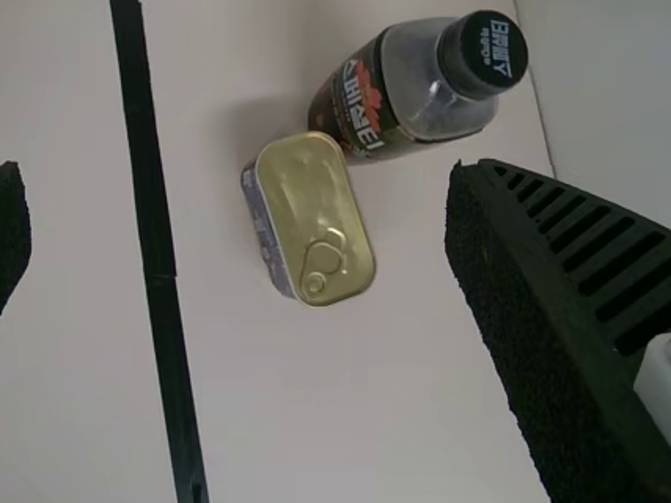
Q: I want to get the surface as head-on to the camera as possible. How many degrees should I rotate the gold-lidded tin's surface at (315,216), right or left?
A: turn it left by 18 deg
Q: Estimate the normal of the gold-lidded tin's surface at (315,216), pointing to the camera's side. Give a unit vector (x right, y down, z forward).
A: x=0.34, y=0.01, z=-0.94
